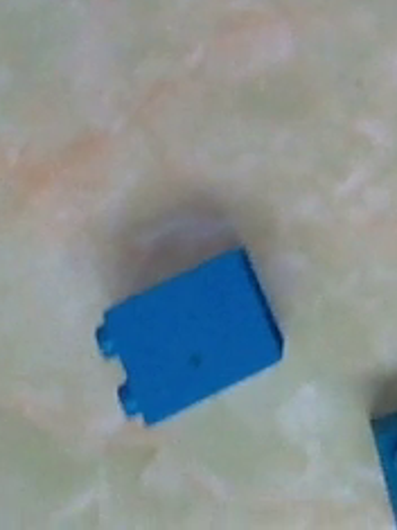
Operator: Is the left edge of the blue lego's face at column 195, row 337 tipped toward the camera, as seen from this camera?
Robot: no
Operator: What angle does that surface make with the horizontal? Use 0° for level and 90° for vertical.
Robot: 3°
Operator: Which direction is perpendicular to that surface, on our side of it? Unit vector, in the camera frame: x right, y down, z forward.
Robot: x=-0.14, y=0.04, z=-0.99
